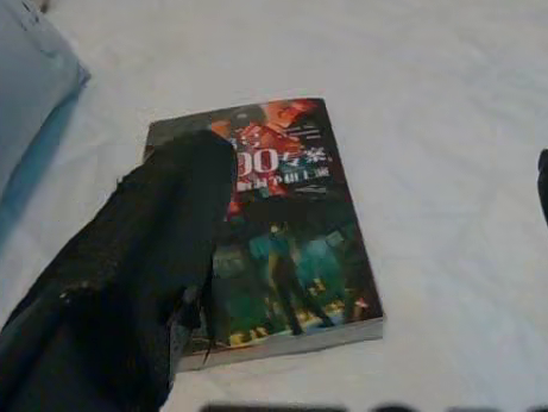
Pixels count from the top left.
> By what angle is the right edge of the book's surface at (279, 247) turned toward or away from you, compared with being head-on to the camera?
toward by 9°
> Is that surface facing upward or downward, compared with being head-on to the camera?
up
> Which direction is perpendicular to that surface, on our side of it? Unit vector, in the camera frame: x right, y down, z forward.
(-0.12, -0.66, -0.74)
